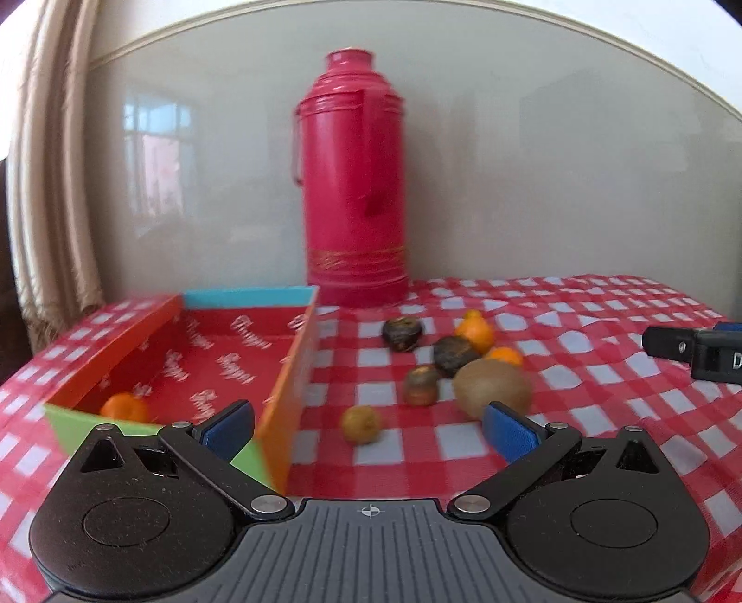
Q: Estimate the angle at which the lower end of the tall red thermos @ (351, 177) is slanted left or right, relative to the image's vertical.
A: right by 3°
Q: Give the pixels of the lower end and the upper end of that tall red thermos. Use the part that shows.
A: (358, 308) and (345, 48)
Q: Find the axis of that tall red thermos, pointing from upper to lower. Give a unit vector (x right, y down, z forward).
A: (0.04, 0.94, 0.35)
